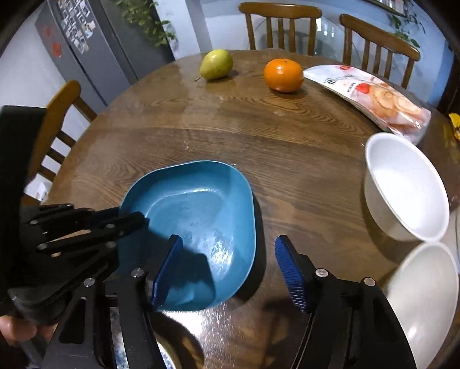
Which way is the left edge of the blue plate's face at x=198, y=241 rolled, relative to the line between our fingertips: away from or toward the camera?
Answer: Away from the camera
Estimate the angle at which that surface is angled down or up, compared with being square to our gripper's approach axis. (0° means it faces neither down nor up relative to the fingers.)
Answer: Up by 42°
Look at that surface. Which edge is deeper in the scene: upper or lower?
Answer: The upper edge
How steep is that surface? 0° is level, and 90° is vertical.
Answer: 0°
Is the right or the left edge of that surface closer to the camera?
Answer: The right edge
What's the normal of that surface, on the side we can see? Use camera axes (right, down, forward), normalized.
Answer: (-0.15, -0.49, -0.86)
